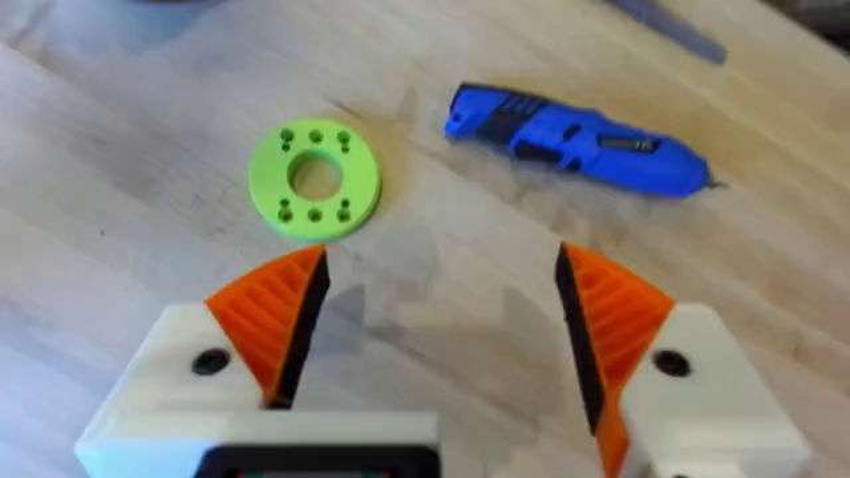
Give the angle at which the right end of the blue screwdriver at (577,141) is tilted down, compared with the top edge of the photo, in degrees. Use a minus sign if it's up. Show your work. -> Ends: right (719,184); left (451,103)
Result: 17
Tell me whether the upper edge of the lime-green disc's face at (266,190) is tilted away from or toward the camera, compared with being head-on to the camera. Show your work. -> Normal (right, down, forward): x=0.16, y=-0.20, z=-0.97
Result: Away from the camera
